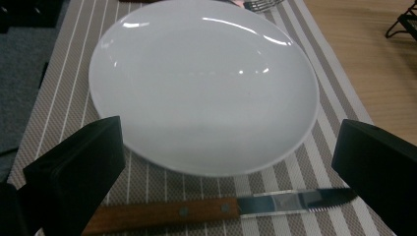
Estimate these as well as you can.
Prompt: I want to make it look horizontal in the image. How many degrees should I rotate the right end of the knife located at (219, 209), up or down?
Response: turn it 6 degrees down

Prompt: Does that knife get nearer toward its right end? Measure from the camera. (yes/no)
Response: no

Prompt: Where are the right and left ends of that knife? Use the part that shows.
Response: (356, 194) and (84, 221)

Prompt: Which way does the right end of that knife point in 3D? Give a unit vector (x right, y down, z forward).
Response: x=0.97, y=0.01, z=0.25

